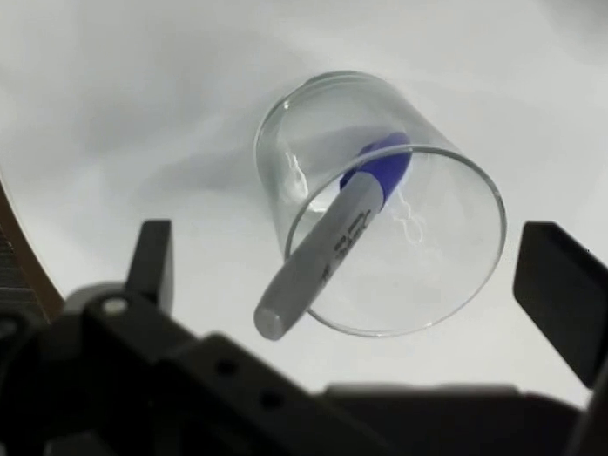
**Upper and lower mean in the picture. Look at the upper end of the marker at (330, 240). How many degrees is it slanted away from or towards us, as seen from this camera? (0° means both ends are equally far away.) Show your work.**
Ends: upper (399, 145); lower (261, 334)
Axis, lower to upper (right, down, forward): x=0.48, y=-0.61, z=0.63
Result: Away by 41 degrees.

